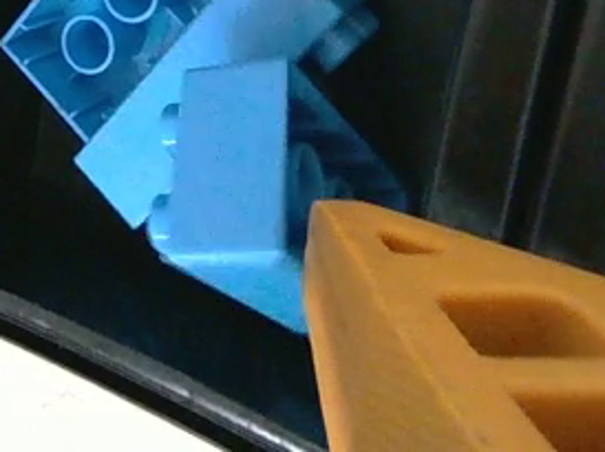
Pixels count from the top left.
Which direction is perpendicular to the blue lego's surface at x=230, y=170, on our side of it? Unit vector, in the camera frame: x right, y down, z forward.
[-0.22, -0.32, -0.92]

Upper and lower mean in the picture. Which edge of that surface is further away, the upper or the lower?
upper

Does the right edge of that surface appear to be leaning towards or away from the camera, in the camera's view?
towards

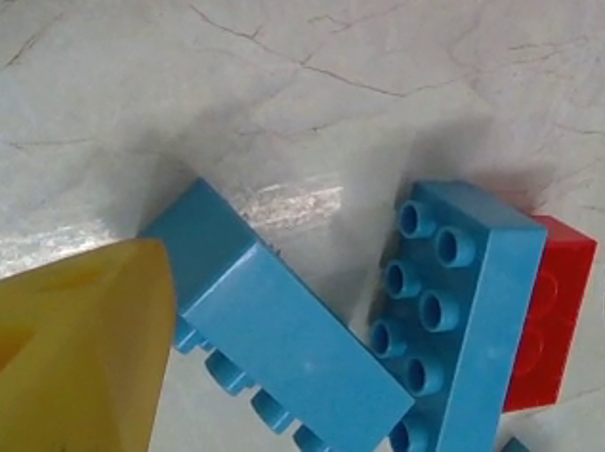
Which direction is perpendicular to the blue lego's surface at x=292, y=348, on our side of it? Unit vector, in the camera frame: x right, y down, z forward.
[0.43, 0.42, -0.80]

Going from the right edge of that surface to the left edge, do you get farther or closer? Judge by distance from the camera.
closer

